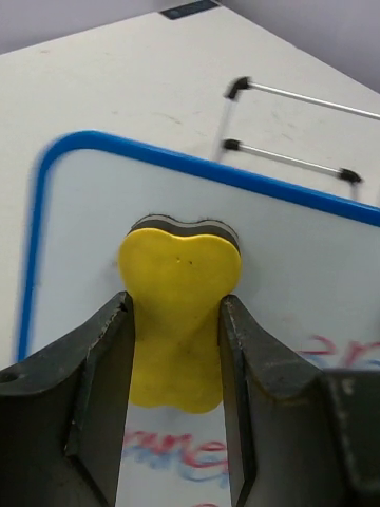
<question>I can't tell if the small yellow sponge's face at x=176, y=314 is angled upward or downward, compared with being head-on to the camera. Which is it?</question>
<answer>Down</answer>
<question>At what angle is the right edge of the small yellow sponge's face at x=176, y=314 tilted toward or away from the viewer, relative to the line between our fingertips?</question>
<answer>3 deg toward</answer>
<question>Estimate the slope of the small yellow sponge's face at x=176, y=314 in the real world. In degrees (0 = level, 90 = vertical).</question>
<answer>55 deg</answer>
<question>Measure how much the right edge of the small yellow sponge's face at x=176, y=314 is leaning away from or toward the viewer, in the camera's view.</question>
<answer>7 deg toward</answer>
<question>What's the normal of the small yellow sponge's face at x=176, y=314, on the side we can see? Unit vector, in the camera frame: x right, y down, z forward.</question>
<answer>(-0.07, 0.30, -0.95)</answer>
